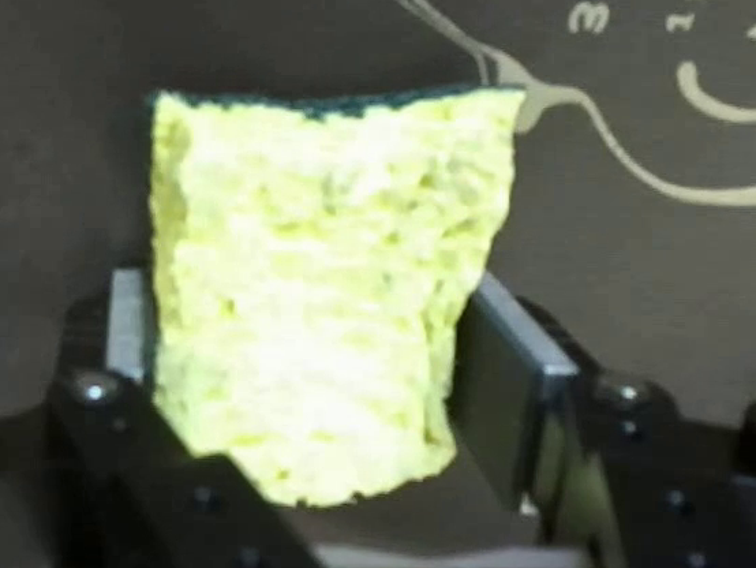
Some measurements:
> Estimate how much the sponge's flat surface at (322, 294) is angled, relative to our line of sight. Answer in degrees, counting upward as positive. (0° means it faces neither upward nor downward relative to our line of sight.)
-21
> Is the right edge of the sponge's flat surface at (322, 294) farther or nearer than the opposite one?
Farther.
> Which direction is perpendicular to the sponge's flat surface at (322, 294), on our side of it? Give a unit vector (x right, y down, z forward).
(0.34, 0.33, -0.88)
